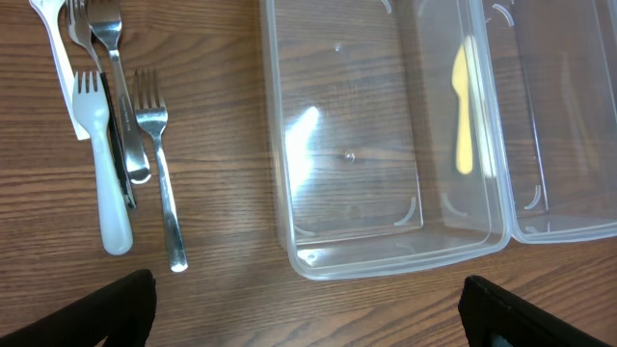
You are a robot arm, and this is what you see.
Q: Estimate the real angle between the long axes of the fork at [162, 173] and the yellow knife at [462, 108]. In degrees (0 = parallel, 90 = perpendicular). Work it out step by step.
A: Ends: upper [145, 71]; lower [180, 271]
Axis, lower to upper (right, down, forward): [-0.19, -0.98, 0.05]
Other ends: upper [459, 38]; lower [466, 174]
Other axis, lower to upper: [-0.09, -0.99, -0.08]
Result: 10 deg.
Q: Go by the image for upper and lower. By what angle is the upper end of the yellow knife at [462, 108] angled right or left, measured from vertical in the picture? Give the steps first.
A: Ends: upper [459, 38]; lower [466, 174]
Result: 3 deg left.
